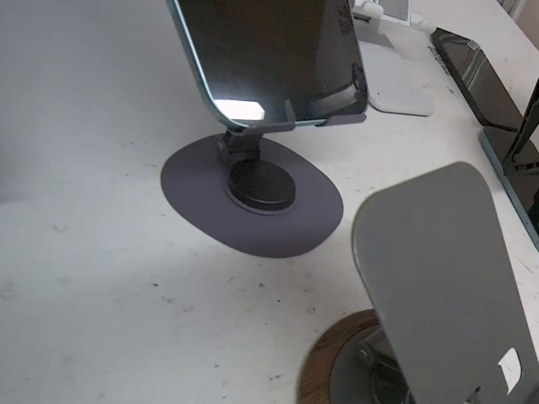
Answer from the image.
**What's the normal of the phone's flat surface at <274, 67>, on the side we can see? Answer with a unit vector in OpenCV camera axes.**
[0.38, -0.04, -0.92]

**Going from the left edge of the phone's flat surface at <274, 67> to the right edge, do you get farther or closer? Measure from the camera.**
farther

